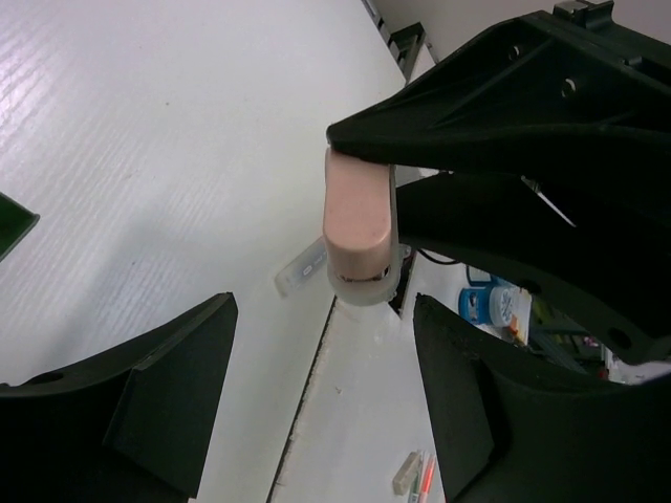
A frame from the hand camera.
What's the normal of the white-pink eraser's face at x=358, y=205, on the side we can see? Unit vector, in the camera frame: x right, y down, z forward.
x=-0.08, y=-0.60, z=-0.79
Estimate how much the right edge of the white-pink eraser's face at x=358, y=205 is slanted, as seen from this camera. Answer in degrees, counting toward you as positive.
3
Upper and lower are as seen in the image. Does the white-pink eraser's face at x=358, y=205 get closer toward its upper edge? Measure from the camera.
Nope.
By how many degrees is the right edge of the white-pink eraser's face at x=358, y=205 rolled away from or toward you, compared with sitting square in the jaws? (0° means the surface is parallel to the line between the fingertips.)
Toward by 4°.
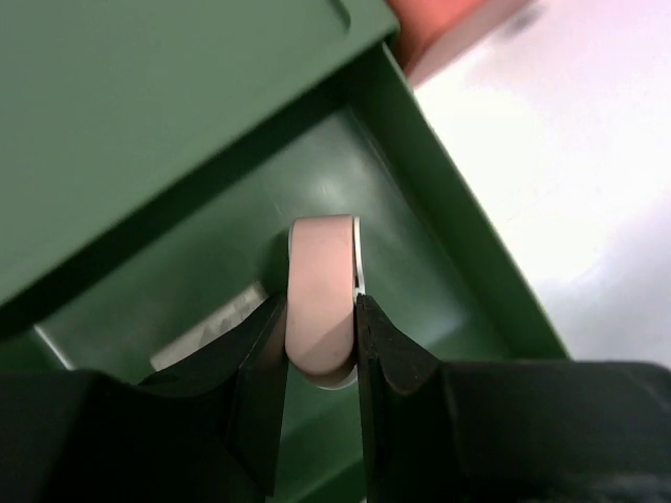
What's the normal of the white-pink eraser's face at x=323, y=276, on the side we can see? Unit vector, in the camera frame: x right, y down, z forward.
x=-0.09, y=-0.49, z=-0.87
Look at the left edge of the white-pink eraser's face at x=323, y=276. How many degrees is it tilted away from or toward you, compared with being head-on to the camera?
Away by 7°.
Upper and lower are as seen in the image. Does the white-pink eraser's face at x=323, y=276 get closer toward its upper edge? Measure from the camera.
Nope.
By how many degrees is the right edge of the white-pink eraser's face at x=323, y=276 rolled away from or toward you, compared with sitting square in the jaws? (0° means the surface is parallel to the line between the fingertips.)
Toward by 4°.
